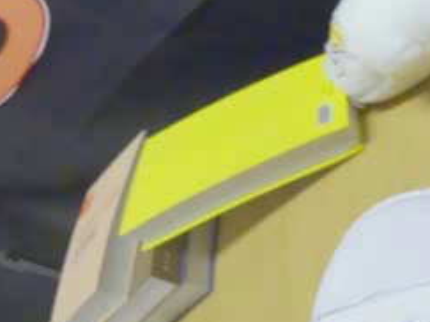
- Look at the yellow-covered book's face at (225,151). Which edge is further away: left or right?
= The left edge
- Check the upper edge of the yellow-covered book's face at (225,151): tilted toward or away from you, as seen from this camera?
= Away from me
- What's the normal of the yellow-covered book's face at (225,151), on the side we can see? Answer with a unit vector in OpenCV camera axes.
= [-0.56, -0.64, -0.53]
